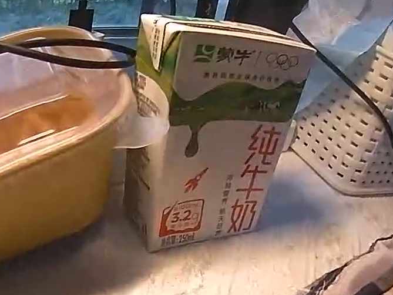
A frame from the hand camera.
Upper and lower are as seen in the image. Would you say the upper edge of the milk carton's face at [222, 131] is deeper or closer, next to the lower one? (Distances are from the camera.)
closer
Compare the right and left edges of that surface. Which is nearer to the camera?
left
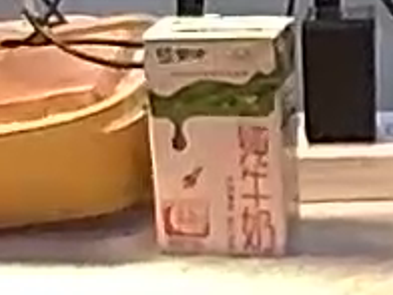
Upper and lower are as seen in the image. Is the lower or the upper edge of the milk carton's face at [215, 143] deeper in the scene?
lower
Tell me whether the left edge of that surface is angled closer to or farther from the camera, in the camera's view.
farther
